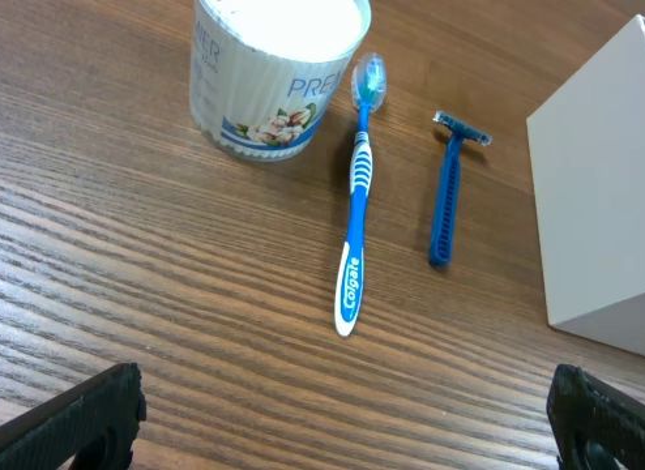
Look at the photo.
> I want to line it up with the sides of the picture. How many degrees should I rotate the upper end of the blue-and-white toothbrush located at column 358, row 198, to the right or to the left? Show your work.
Ends: upper column 372, row 53; lower column 345, row 336
Result: turn it left by 5°
